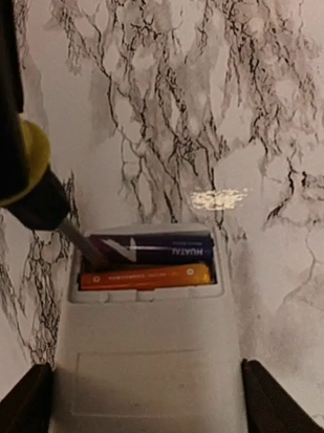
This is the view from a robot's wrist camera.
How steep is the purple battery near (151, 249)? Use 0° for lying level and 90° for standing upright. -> 30°.
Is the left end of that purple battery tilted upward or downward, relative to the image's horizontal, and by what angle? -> 0°.
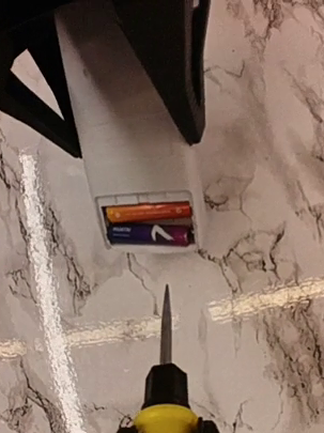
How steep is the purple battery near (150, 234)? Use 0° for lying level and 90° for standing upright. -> 16°.
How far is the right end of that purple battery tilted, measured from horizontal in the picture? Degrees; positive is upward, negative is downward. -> -3
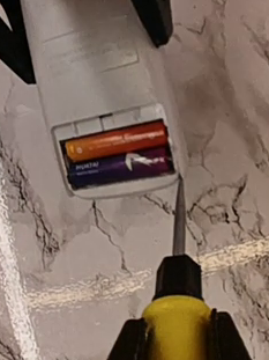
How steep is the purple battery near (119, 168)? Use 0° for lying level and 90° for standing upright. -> 15°.
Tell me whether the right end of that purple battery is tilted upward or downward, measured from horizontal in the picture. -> Upward.
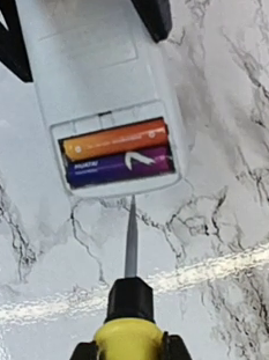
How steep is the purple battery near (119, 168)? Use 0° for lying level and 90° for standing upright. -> 19°.
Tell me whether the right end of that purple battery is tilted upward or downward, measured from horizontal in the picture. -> Upward.
